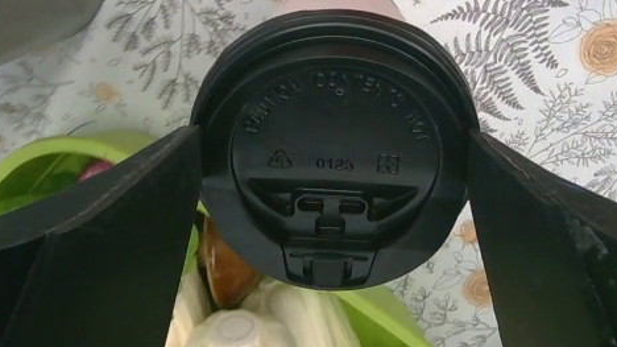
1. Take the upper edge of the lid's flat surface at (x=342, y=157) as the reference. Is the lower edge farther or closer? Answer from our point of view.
Farther.
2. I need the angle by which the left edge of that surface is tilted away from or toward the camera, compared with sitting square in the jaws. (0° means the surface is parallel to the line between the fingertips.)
1 degree toward.
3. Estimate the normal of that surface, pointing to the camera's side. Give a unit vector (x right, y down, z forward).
(-0.05, 0.55, -0.83)
